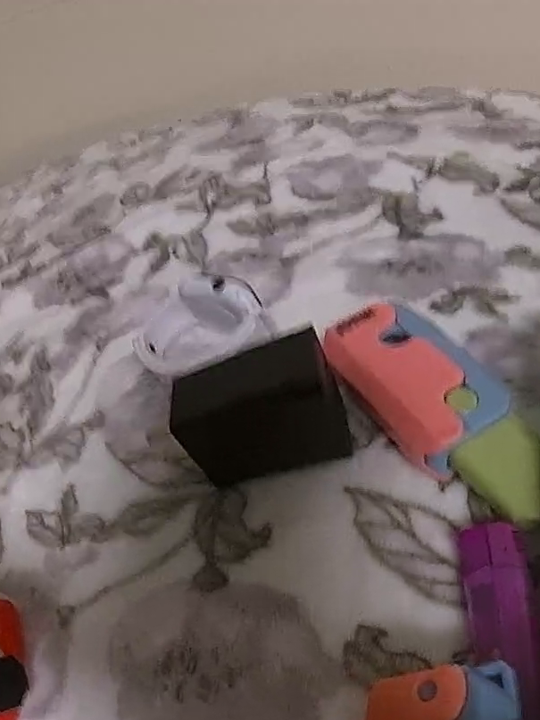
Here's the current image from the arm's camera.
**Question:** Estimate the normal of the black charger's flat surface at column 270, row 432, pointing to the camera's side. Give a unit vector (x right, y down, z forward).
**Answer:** (0.01, 0.66, -0.75)

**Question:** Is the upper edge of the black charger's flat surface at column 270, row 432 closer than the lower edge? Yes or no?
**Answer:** yes

